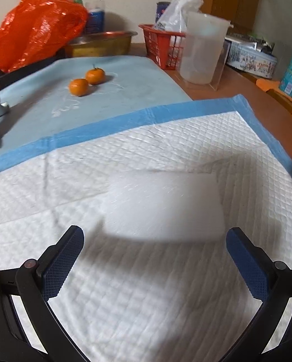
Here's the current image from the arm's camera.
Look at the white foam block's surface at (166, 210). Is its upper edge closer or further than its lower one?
further
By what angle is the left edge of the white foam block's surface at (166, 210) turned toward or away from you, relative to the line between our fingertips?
toward by 2 degrees
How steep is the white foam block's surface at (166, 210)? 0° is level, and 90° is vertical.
1 degree
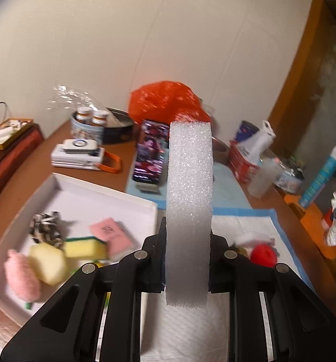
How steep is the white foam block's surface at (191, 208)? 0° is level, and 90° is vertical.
49 degrees
